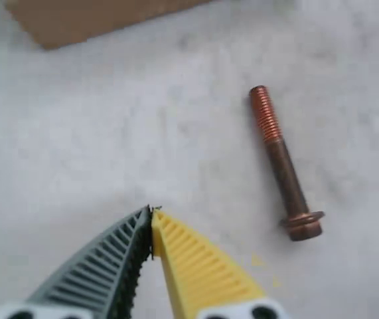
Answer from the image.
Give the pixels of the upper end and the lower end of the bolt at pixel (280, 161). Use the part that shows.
(253, 87) and (308, 239)
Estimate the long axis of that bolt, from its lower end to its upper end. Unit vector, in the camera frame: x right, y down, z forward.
[-0.27, -0.94, 0.21]
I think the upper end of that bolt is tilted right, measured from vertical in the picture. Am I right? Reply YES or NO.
NO
